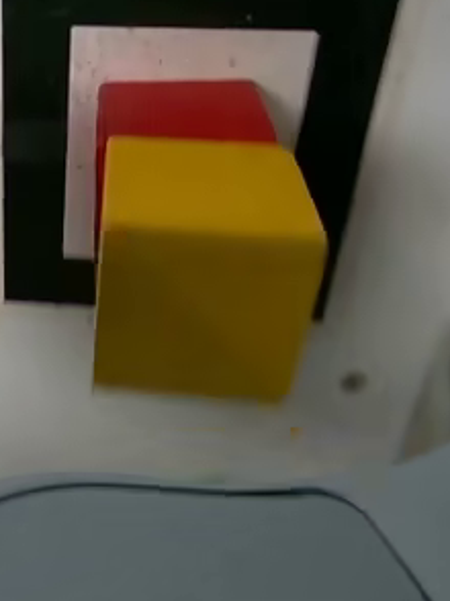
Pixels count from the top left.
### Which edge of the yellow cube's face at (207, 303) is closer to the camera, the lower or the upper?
The upper edge

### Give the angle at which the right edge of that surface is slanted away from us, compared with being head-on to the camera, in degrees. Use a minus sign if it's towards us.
7

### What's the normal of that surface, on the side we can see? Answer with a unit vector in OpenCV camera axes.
[0.12, 0.53, -0.84]

